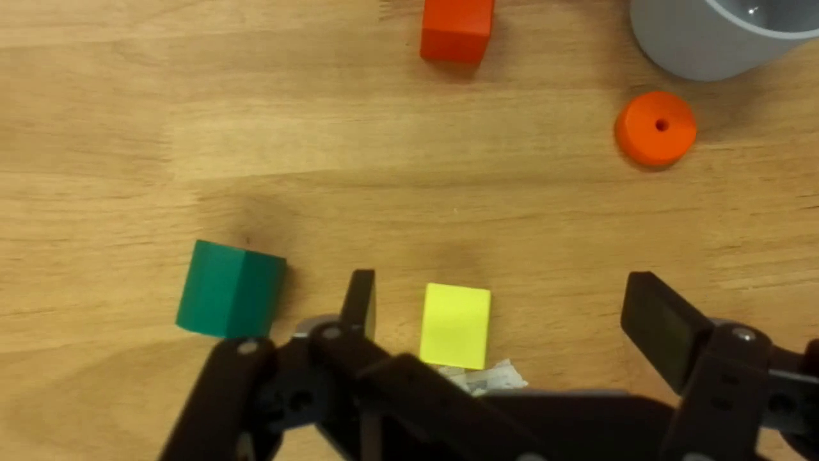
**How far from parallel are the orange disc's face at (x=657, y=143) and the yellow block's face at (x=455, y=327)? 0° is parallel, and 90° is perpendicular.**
3°

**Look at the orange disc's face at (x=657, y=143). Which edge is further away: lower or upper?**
Upper

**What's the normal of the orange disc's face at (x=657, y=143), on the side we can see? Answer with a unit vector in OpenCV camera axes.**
[0.00, -0.14, -0.99]

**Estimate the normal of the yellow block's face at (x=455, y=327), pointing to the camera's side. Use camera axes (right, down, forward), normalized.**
[-0.01, -0.10, -1.00]

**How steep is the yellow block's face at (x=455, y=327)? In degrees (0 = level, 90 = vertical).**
2°

